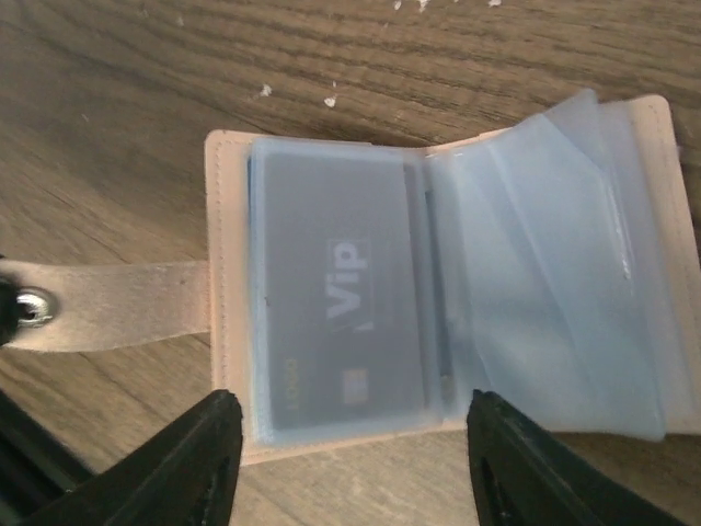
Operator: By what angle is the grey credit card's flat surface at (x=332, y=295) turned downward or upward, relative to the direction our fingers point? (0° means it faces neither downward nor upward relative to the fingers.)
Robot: 34° upward
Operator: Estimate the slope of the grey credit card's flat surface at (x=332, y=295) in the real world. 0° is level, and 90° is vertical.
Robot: 36°
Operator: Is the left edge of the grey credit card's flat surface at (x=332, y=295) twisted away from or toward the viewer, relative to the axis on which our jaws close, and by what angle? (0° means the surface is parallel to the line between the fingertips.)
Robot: 18° toward the viewer
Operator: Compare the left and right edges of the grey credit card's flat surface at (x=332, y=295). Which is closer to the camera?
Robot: the left edge
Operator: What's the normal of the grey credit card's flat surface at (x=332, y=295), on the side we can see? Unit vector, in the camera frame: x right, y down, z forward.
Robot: (0.30, -0.14, -0.94)
